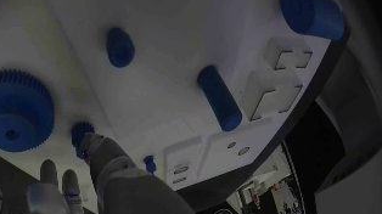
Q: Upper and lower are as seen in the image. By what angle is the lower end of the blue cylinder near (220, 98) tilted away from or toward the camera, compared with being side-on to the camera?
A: Toward by 26 degrees.
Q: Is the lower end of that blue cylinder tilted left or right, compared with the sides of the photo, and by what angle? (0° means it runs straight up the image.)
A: Right by 28 degrees.
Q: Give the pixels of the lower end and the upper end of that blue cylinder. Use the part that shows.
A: (234, 128) and (203, 70)
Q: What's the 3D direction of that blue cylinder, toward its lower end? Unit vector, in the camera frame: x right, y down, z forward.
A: (0.44, 0.76, -0.48)
